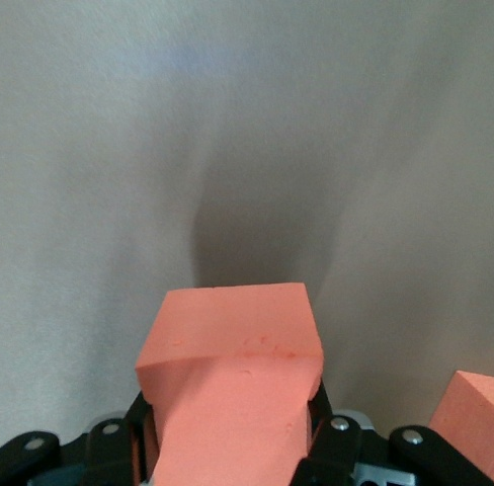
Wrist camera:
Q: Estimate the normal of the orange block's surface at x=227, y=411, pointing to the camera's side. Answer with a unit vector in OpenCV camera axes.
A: (-0.01, 0.25, -0.97)
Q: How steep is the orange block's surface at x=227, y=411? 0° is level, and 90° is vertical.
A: 11°
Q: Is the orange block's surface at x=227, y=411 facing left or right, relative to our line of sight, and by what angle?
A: 3° left
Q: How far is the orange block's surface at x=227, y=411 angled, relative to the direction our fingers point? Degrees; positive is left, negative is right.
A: -1
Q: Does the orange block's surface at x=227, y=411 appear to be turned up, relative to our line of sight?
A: No
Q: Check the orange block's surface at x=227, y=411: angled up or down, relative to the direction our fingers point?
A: Down
